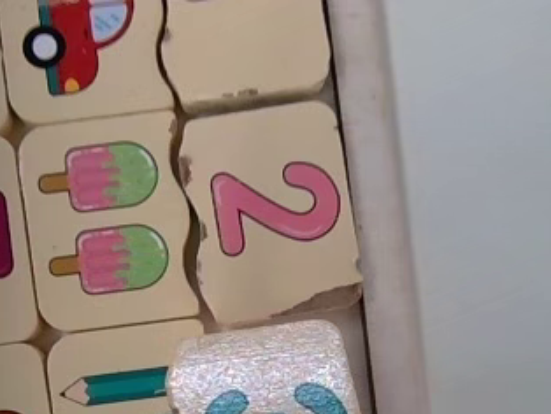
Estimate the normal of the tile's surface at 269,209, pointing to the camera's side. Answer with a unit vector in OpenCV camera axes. x=0.14, y=-0.25, z=-0.96
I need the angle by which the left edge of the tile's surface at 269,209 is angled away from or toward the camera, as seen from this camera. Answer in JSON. {"direction": "toward", "degrees": 8}
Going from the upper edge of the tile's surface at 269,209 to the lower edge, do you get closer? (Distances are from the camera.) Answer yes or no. Yes
